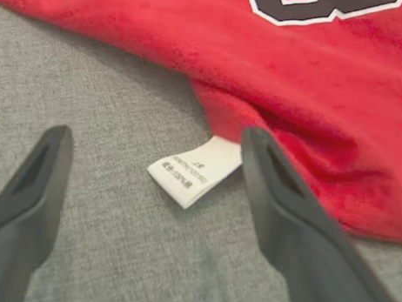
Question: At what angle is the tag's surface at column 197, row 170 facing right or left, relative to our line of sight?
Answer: 3° right

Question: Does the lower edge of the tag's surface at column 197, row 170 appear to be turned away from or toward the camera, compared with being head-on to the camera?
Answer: toward the camera

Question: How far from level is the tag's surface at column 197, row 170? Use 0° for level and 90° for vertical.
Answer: 17°

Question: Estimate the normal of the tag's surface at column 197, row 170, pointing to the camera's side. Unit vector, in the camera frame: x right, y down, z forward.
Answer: x=0.04, y=-0.76, z=-0.65

